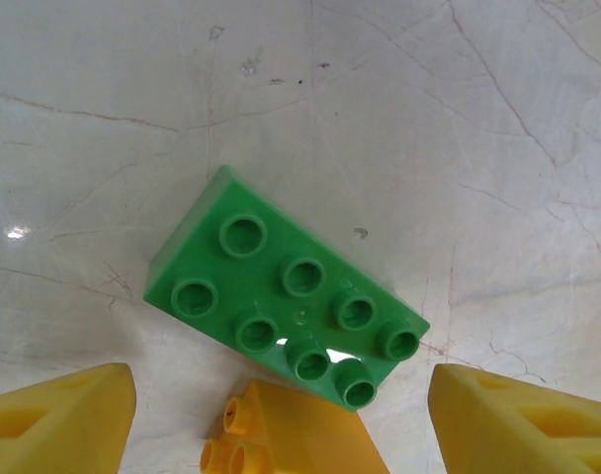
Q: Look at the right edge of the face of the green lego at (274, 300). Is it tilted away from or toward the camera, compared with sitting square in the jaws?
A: Away
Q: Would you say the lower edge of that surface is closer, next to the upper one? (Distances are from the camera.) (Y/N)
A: N
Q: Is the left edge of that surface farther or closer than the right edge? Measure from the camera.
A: Closer
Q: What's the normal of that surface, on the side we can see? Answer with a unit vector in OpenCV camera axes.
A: [0.28, 0.34, -0.90]
